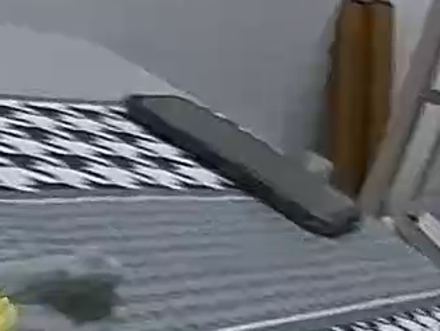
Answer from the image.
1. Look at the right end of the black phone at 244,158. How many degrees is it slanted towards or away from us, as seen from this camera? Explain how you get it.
Ends: right 353,233; left 131,91
Axis, left to right (right, down, forward): [0.76, 0.46, -0.46]
Result: towards by 27 degrees
